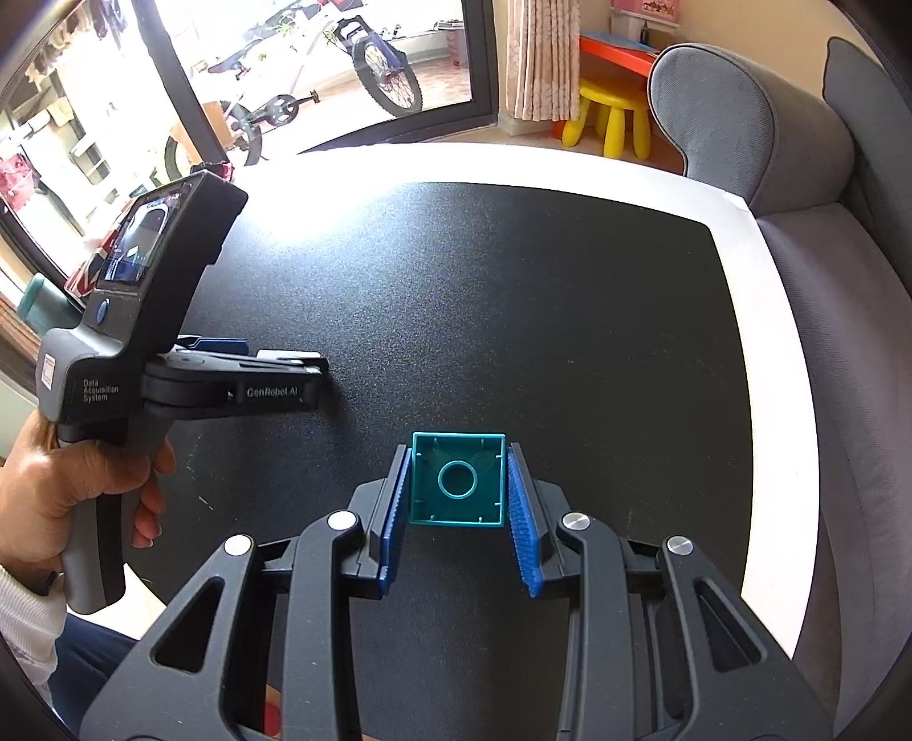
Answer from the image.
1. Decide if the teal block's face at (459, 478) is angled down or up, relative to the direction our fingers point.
up
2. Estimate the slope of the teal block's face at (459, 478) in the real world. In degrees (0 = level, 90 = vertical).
12°
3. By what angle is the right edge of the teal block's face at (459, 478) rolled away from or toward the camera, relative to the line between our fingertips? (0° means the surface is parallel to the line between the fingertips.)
toward by 8°
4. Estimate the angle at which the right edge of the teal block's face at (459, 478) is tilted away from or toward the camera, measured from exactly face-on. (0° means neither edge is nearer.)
toward by 7°
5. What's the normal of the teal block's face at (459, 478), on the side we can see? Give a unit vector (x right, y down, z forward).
x=-0.13, y=-0.26, z=-0.96
